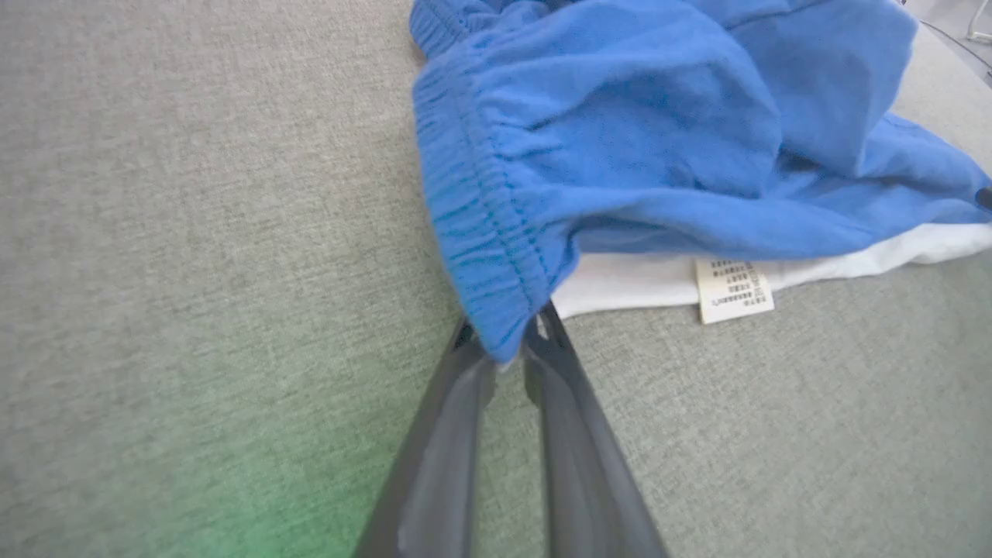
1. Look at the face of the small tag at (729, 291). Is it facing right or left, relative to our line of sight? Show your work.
Normal (right, down, forward): x=0.24, y=-0.15, z=-0.96
Result: right
